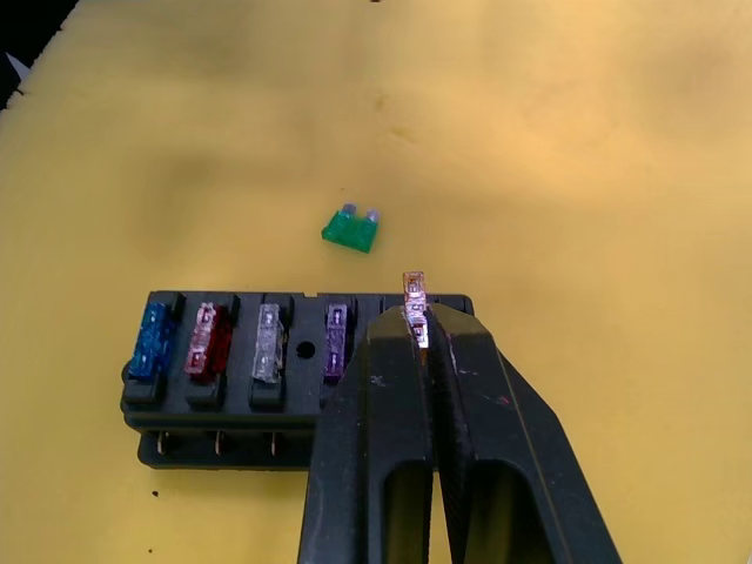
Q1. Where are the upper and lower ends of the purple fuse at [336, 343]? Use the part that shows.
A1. [337, 304] and [335, 383]

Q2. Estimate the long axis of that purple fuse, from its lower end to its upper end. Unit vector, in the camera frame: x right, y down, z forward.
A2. (-0.02, -0.86, 0.51)

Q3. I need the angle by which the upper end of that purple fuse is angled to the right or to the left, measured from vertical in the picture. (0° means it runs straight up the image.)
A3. 2° right.

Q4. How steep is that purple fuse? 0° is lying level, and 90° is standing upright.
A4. 3°.

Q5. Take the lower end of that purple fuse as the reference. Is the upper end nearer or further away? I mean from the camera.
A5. Further away.

